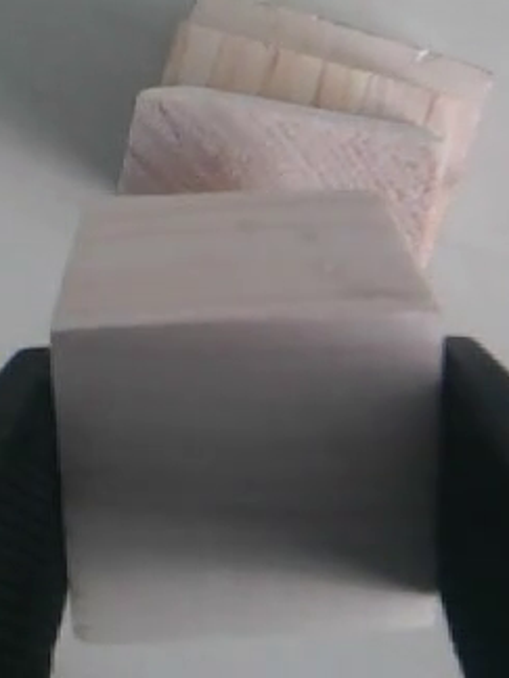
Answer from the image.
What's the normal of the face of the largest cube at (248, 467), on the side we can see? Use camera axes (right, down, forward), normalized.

x=-0.02, y=0.37, z=-0.93

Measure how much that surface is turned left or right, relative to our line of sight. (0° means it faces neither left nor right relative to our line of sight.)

2° left.

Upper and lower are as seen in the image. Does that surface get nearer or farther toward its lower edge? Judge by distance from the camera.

Farther.

